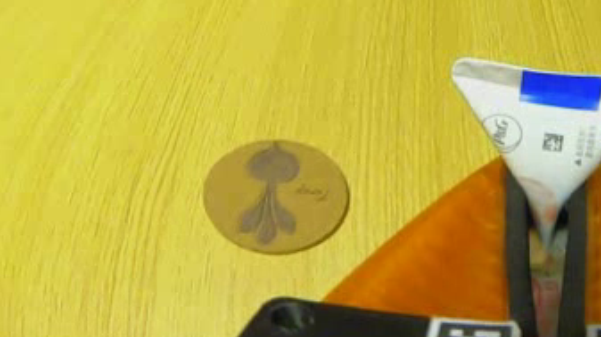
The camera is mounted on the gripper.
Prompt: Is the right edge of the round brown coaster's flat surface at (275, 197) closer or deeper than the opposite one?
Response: Closer.

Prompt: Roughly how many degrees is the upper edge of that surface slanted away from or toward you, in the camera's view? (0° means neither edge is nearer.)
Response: Away by 29°.

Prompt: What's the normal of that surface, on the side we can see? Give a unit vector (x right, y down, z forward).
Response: [-0.20, -0.52, -0.83]

